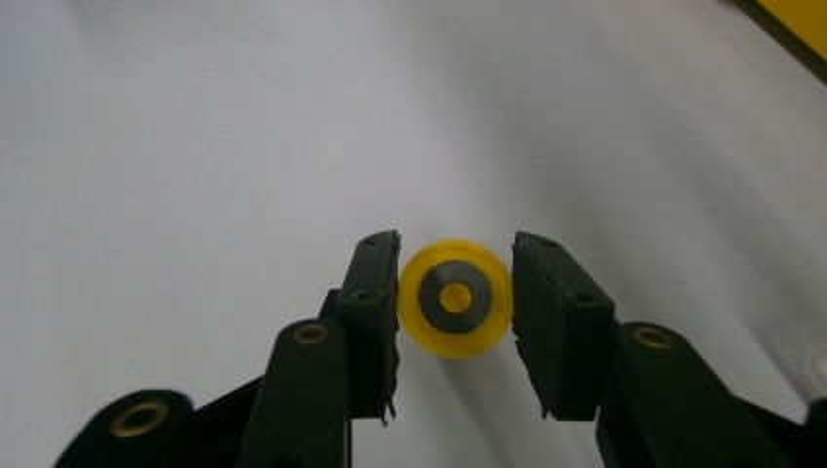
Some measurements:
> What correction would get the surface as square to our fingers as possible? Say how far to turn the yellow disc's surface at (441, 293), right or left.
Turn it right by 3 degrees.
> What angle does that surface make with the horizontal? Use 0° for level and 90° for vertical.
14 degrees.
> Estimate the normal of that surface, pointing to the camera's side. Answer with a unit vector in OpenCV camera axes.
x=-0.04, y=-0.09, z=-1.00
